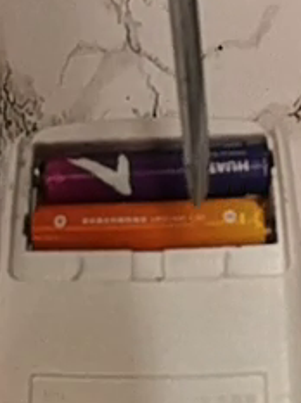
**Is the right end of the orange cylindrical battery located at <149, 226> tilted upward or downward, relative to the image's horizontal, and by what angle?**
Up by 2 deg.

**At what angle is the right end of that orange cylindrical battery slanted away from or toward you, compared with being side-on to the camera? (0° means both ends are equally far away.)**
Toward by 6 deg.

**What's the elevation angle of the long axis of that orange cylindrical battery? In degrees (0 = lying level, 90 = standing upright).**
15 deg.

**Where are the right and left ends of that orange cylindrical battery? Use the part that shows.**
<267, 221> and <31, 228>

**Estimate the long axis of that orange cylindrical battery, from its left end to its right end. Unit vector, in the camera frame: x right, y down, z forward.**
x=0.99, y=-0.03, z=-0.10

